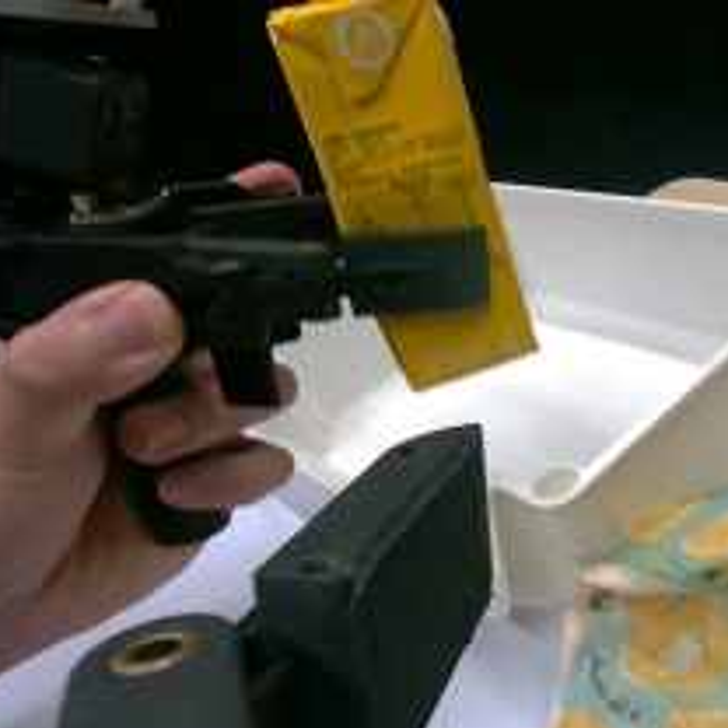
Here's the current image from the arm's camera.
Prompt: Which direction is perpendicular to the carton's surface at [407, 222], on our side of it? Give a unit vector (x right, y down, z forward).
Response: x=-0.06, y=0.35, z=-0.93

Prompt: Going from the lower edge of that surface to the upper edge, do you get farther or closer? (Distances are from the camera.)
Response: closer

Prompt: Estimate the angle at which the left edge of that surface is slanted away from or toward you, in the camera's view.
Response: 1 degree away

